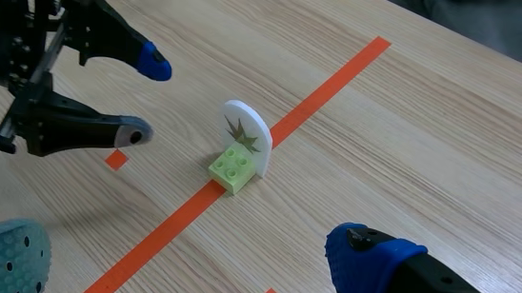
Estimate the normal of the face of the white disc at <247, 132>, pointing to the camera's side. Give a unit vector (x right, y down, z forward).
(-0.59, 0.66, -0.47)

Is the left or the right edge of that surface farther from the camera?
Left.

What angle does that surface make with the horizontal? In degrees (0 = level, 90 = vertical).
88°.

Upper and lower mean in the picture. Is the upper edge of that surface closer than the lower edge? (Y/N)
Y

